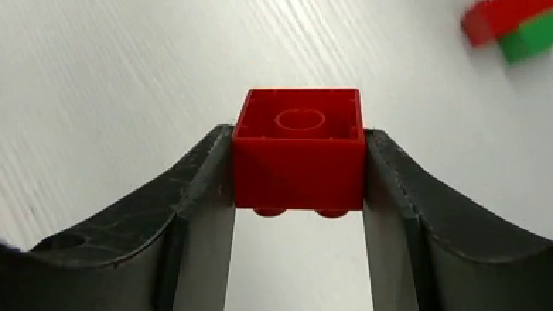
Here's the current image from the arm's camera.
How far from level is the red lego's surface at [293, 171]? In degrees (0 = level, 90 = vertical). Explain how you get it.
Normal (right, down, forward): x=-0.10, y=0.44, z=-0.89
Up: x=0.04, y=-0.04, z=-1.00
Result: 29°
